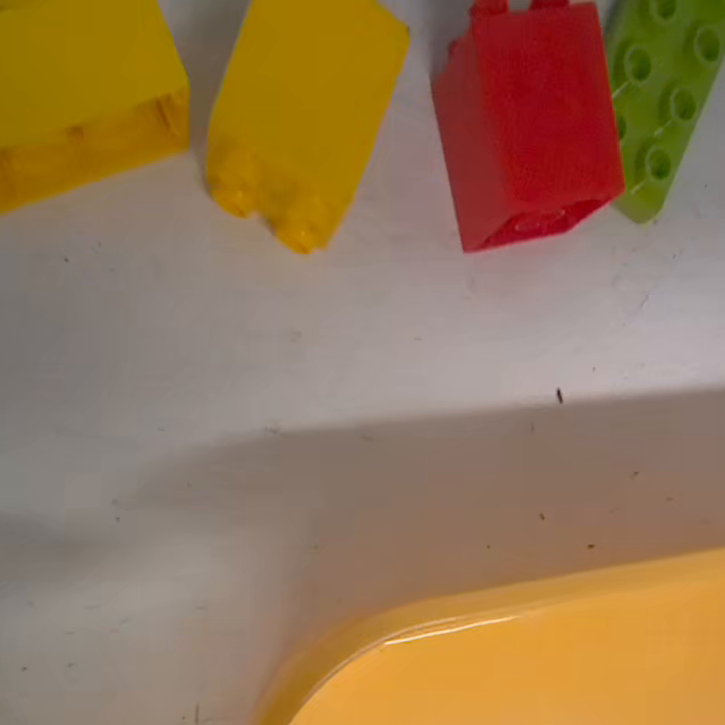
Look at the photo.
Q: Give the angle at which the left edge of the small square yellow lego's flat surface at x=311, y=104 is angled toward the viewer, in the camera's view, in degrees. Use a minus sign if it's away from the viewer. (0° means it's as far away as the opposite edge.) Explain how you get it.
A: Normal (right, down, forward): x=0.21, y=-0.15, z=-0.97
Result: 10
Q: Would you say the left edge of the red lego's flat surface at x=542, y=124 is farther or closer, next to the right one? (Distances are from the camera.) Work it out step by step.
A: Normal (right, down, forward): x=0.22, y=-0.16, z=-0.96
Result: Closer.
